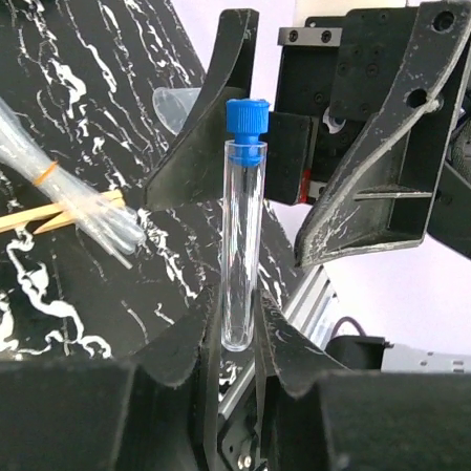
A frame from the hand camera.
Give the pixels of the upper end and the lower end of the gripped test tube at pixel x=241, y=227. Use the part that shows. x=246, y=99 and x=236, y=351
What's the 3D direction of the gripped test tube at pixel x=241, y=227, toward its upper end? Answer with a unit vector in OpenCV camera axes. x=0.03, y=-0.94, z=-0.35
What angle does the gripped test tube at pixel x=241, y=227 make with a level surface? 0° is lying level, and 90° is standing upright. 30°
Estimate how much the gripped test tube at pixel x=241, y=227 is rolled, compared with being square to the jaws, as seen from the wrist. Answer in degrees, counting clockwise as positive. 2
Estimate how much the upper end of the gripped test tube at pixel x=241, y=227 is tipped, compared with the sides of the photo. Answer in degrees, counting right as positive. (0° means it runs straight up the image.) 2
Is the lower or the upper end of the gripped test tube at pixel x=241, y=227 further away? the lower end
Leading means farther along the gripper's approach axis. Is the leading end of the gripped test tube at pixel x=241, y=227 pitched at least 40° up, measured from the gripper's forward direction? yes
